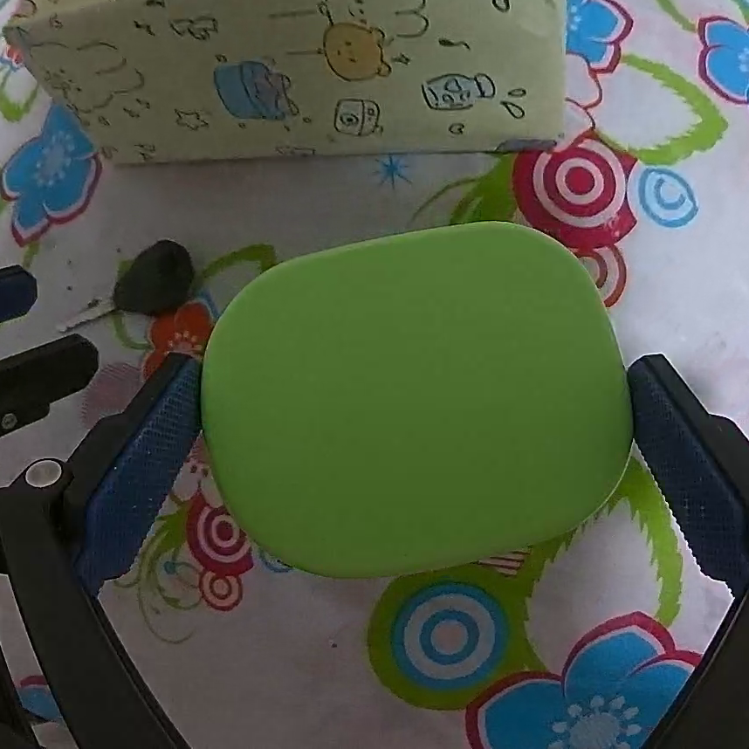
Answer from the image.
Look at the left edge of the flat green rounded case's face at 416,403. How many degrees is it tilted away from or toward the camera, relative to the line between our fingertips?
1 degree away
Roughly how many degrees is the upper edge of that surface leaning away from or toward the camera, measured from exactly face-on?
4 degrees away
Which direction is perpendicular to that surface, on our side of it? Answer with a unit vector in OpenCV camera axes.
(-0.08, -0.13, -0.99)
